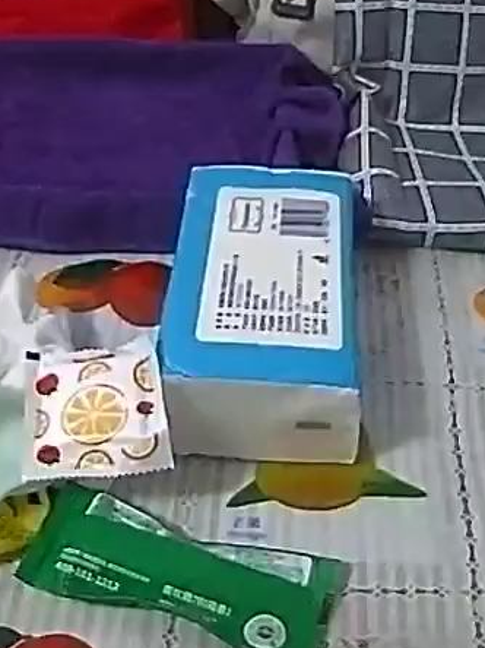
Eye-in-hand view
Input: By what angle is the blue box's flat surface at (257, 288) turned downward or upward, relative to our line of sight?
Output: Up by 48 deg
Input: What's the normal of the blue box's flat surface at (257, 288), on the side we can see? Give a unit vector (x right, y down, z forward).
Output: [0.00, -0.71, -0.70]
